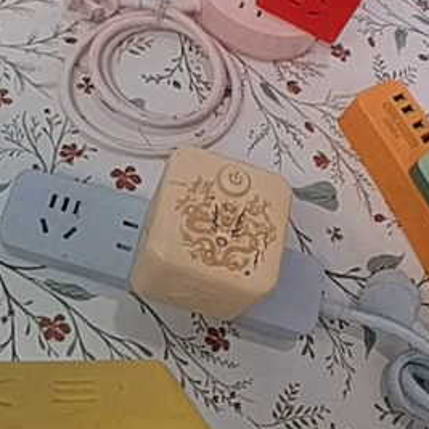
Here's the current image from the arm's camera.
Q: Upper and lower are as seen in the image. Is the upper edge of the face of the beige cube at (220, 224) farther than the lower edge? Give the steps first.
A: Normal (right, down, forward): x=0.26, y=-0.36, z=-0.89
Result: yes
